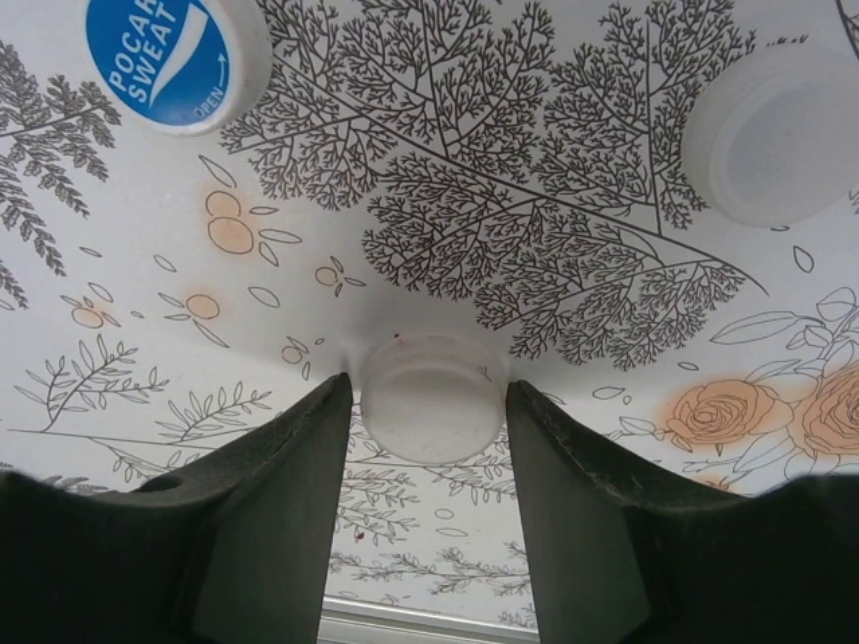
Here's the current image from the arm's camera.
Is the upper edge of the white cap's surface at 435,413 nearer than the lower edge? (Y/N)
Y
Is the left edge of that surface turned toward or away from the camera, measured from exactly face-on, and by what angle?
0 deg
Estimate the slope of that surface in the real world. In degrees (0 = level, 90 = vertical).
6 deg
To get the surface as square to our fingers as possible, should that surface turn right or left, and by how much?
0 deg
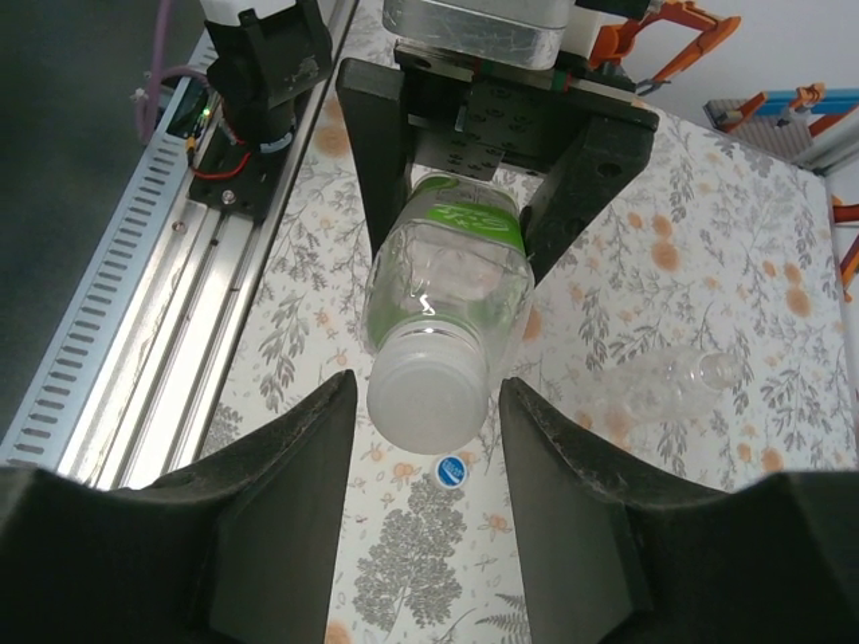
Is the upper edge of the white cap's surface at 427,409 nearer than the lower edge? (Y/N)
Y
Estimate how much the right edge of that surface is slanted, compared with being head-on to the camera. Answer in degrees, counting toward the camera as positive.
-1
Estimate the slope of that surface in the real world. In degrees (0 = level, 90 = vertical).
46 deg
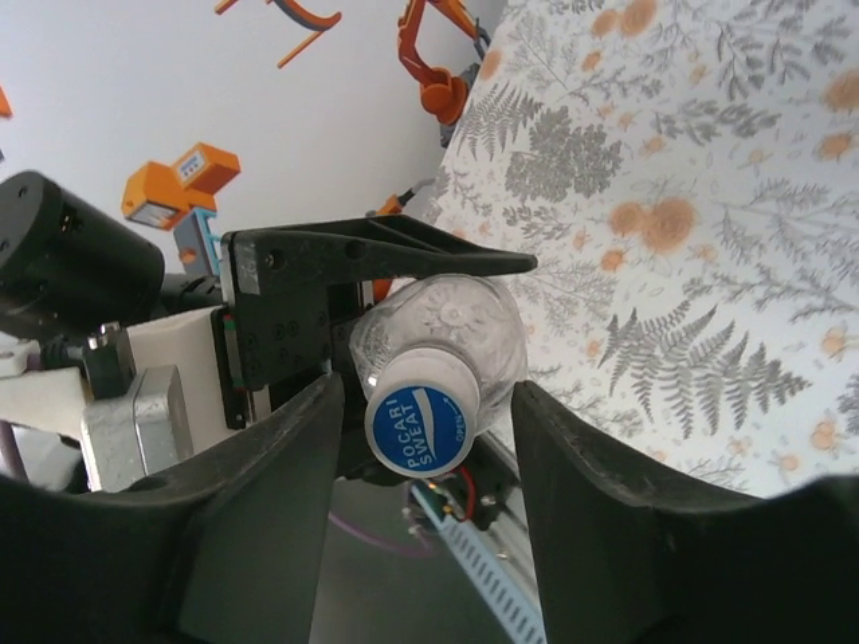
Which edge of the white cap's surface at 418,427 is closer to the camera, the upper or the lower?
the upper edge
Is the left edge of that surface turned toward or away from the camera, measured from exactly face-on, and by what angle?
8 deg away from the camera
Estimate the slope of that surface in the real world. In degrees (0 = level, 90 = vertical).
53 deg
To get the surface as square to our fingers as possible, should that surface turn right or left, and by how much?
turn it 7 deg right
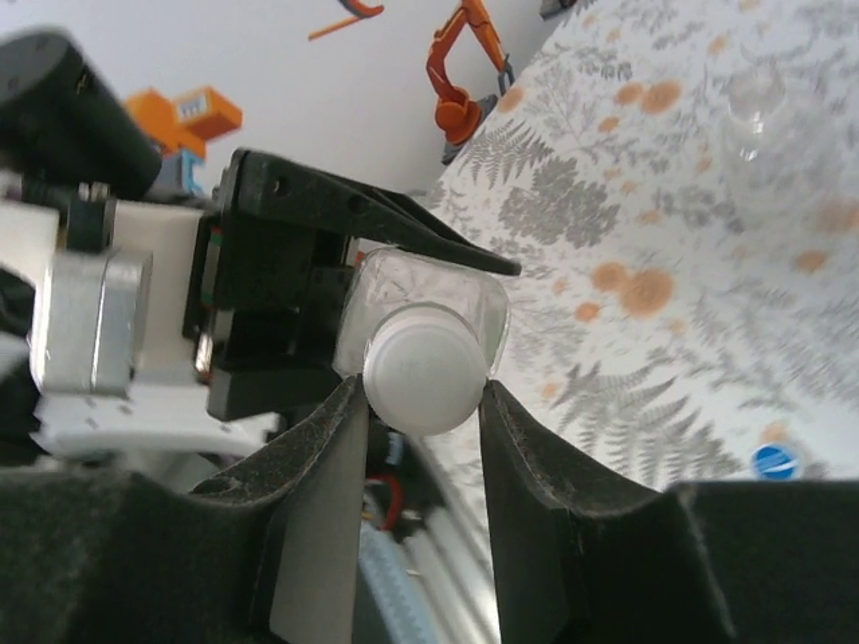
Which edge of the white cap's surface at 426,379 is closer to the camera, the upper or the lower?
the upper edge
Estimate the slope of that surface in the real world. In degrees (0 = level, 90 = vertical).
55 deg
